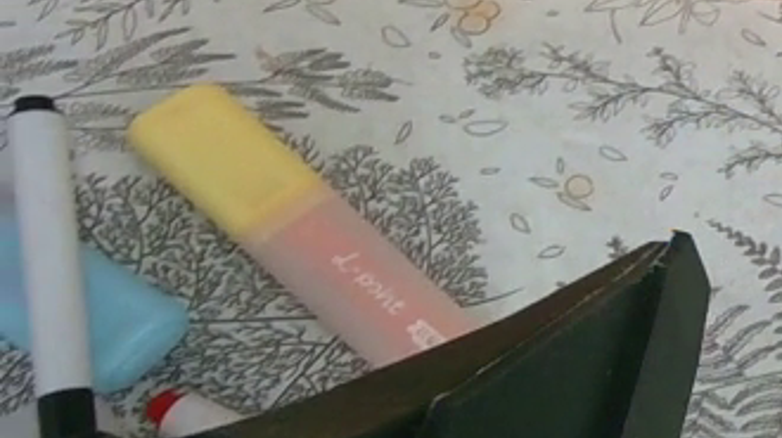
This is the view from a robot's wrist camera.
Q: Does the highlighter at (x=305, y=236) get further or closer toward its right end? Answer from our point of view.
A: closer
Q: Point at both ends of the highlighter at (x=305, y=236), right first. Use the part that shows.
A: (x=433, y=360) and (x=163, y=99)
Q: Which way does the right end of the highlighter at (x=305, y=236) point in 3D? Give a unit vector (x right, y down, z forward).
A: x=0.63, y=0.71, z=-0.31
